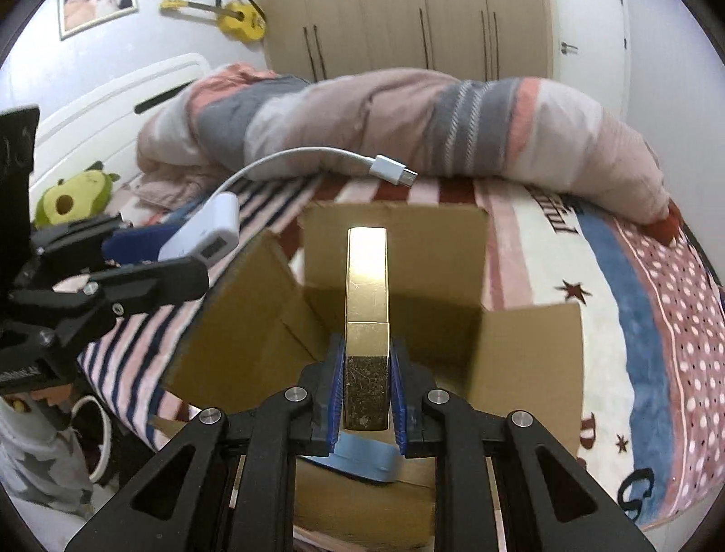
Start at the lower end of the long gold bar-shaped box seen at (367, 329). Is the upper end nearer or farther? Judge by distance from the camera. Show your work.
Ends: upper (367, 227); lower (366, 430)
Axis, lower to upper (right, down, forward): (0.01, -0.94, 0.34)
Result: farther
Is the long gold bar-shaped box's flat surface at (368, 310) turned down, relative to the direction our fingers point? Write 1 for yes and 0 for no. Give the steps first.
Normal (right, down, forward): (0.06, -0.35, -0.94)
Fingers: (0.00, -0.27, 0.96)
Result: 0
